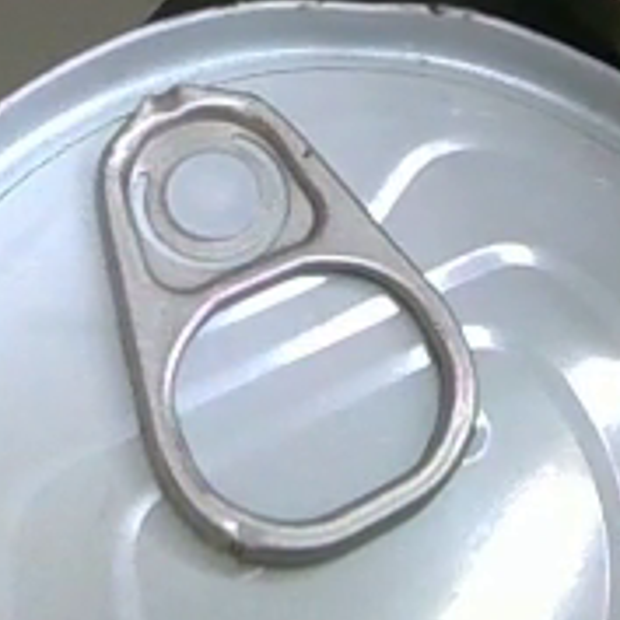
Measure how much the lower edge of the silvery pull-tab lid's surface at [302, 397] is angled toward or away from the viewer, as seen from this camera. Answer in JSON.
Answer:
{"direction": "toward", "degrees": 12}
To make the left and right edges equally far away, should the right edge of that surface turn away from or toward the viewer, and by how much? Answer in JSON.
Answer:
{"turn": "toward", "degrees": 7}
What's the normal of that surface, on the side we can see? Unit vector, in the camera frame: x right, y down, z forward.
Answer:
(0.13, -0.26, -0.96)
